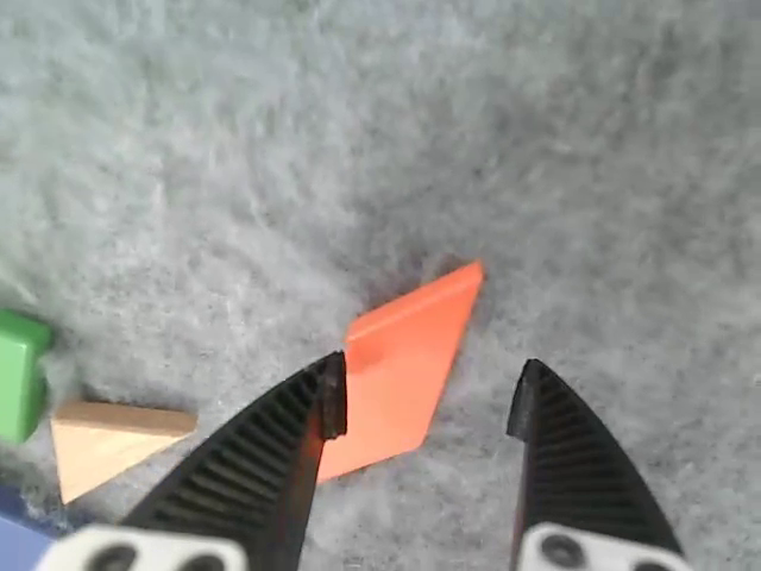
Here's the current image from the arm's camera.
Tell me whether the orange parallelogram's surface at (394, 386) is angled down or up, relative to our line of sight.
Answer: Down.
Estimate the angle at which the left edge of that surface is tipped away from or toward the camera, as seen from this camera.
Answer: 2 degrees toward.
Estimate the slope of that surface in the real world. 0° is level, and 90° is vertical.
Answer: 3 degrees.
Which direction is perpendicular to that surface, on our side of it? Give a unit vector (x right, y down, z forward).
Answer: (0.00, 0.46, -0.89)
